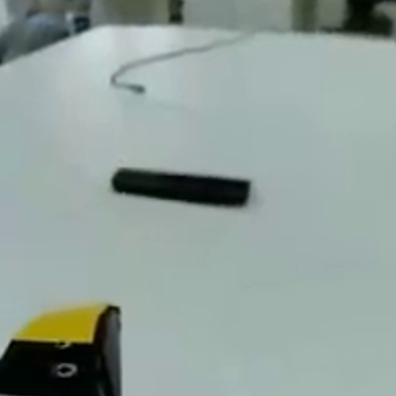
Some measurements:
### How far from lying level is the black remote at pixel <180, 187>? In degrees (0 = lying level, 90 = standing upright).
0°

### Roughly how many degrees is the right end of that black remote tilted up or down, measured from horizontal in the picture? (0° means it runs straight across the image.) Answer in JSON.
{"direction": "down", "degrees": 6}

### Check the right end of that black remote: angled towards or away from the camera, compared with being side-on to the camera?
towards

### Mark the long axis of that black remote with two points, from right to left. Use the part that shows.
<249, 194> and <113, 179>

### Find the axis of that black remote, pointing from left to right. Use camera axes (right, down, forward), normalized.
(0.95, 0.08, -0.30)

